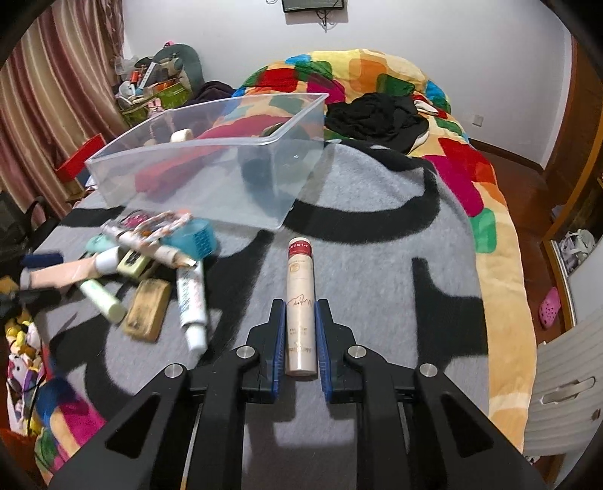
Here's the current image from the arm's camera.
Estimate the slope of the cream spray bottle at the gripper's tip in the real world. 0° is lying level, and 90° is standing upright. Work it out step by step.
Ends: upper (301,237); lower (301,377)
Axis, lower to upper (right, down, forward): [0.00, -0.73, 0.69]
Up: [-0.06, -0.67, -0.74]
Result: 1°
